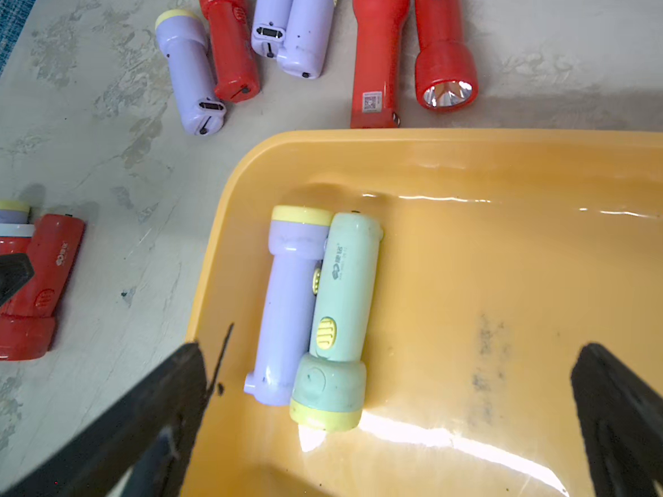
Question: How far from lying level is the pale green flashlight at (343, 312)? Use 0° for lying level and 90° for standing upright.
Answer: 2 deg

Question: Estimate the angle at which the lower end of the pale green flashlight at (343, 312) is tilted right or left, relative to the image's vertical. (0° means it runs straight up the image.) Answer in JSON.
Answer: {"direction": "left", "degrees": 9}

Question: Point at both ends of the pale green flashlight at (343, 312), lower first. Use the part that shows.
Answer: (324, 430) and (359, 213)

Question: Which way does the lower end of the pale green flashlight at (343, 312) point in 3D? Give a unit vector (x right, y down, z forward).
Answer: x=-0.17, y=0.98, z=-0.04

